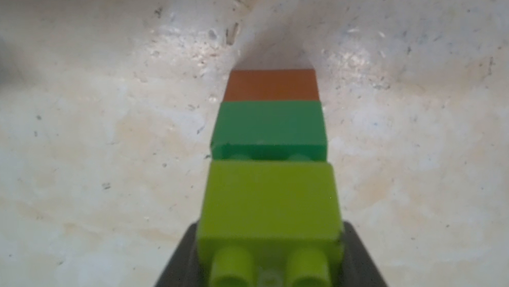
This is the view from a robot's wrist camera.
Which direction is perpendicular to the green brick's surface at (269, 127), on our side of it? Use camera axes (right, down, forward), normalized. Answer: [-0.04, -0.74, -0.67]
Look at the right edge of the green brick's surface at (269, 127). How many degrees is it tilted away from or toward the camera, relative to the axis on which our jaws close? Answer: Toward by 1°
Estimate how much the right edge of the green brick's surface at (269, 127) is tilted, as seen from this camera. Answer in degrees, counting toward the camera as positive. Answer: 2
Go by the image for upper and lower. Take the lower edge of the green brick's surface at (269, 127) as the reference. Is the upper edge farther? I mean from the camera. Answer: Yes
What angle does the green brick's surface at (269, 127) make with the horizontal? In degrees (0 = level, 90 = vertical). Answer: 89°
